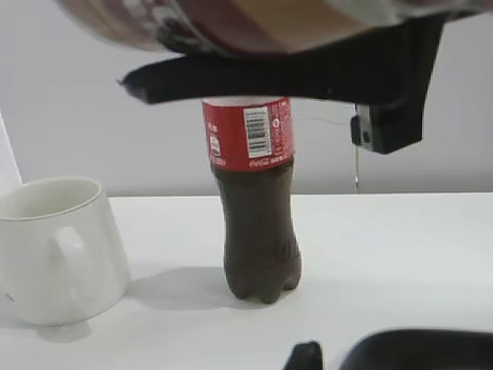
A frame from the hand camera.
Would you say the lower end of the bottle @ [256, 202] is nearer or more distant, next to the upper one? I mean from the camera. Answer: more distant
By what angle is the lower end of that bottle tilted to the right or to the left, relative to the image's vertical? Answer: 4 deg to the right
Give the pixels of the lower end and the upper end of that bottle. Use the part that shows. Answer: [263, 303] and [248, 96]
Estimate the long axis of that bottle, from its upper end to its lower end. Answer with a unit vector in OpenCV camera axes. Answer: x=0.07, y=0.92, z=0.38
